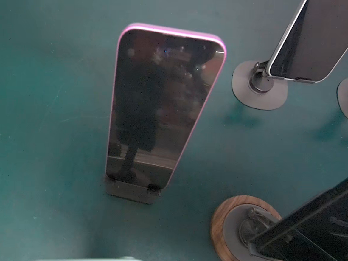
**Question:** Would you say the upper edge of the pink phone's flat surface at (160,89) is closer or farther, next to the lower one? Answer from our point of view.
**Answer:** closer

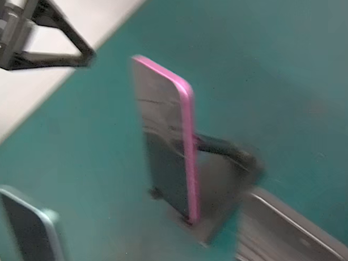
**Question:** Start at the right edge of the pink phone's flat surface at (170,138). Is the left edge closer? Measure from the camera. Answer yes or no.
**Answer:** no

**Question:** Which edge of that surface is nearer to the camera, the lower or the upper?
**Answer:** the upper edge

